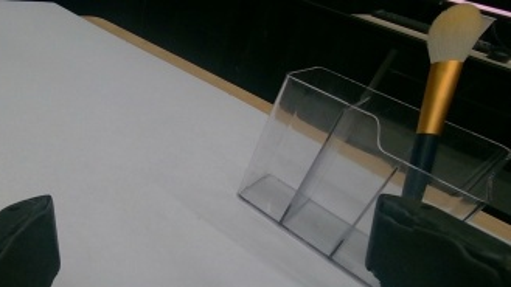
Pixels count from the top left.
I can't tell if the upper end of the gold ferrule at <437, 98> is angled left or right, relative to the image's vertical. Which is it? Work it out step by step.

Ends: upper <447, 61>; lower <428, 133>
Result: right

